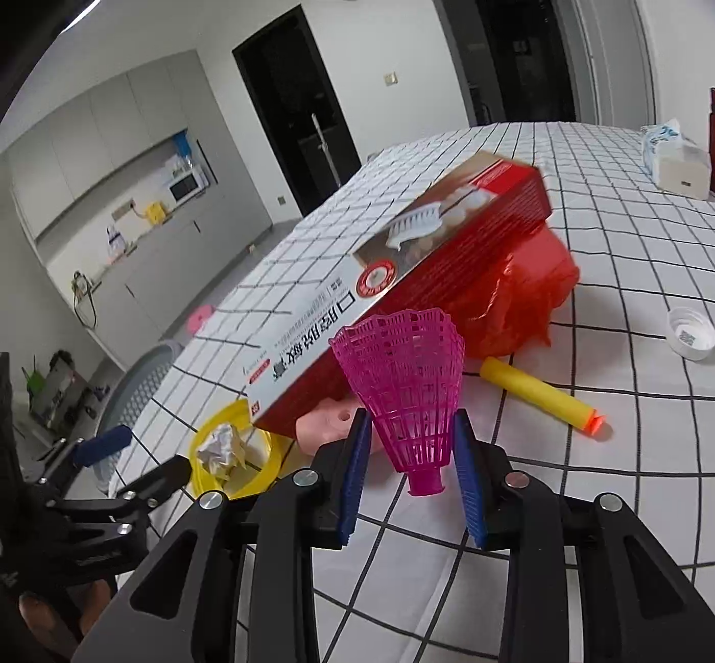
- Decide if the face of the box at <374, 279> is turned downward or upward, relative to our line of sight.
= Up
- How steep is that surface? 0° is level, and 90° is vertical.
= 19 degrees
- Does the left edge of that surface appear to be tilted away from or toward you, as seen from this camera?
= Away
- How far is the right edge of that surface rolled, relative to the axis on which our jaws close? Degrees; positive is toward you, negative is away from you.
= 30
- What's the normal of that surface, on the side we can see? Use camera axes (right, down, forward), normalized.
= x=-0.61, y=-0.48, z=-0.63
